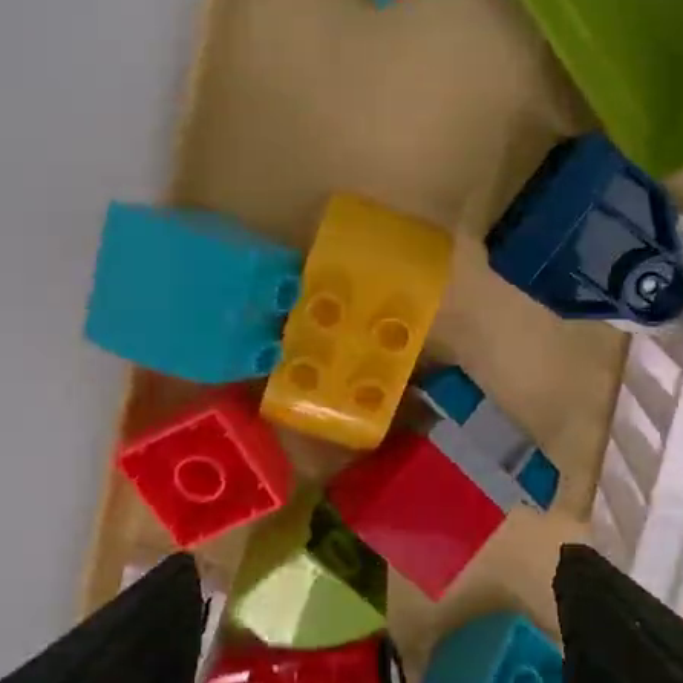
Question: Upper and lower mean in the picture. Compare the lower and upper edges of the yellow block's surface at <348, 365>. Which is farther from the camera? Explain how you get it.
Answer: Normal (right, down, forward): [-0.06, 0.31, -0.95]
Result: Lower.

